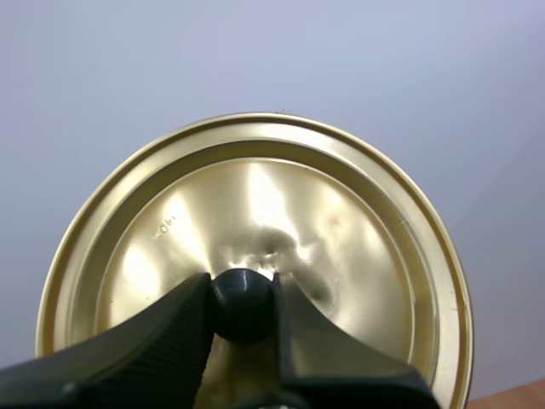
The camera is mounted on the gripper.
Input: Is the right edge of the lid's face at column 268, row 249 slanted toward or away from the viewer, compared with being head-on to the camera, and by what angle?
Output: 3 deg toward
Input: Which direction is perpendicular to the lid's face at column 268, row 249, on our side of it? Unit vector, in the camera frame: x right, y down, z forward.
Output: [-0.05, -0.20, -0.98]
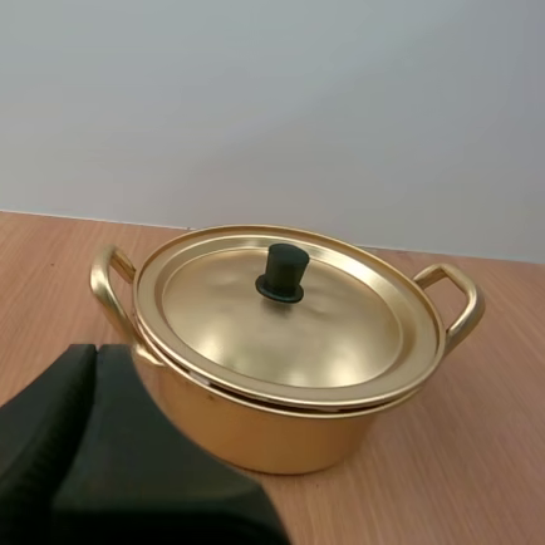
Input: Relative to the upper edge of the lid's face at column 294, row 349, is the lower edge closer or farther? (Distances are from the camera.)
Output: closer
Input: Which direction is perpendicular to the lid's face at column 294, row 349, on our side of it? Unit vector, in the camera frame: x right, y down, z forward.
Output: [0.17, -0.84, -0.52]
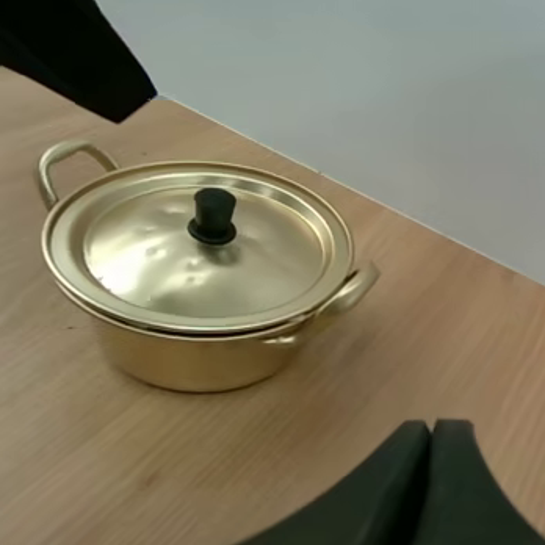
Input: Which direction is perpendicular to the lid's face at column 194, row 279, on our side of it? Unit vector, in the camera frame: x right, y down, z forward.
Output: [0.05, -0.75, -0.66]
